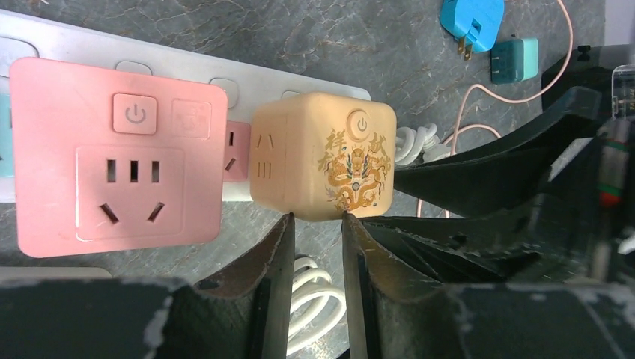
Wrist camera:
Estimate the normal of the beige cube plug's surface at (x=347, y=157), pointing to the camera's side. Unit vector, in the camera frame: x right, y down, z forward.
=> [0.50, 0.10, -0.86]
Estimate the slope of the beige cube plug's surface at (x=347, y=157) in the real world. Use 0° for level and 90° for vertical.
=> 3°
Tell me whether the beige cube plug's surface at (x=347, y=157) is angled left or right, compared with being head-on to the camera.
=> right
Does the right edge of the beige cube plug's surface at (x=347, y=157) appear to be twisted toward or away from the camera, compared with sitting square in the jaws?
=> away
